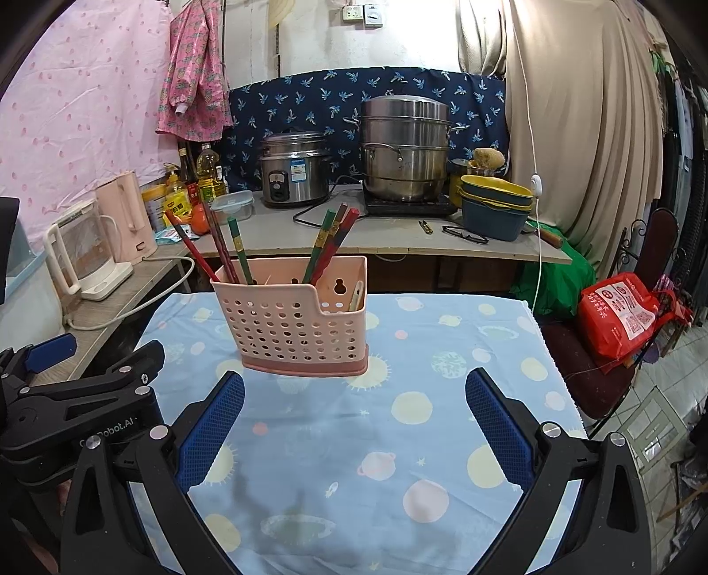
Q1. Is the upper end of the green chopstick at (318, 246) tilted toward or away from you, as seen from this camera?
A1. toward me

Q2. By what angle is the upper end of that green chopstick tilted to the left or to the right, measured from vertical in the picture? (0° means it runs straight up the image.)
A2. 21° to the right

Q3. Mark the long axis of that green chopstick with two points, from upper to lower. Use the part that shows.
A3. (332, 210) and (305, 283)

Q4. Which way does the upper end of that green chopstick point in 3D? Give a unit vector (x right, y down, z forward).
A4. [0.37, -0.75, -0.55]

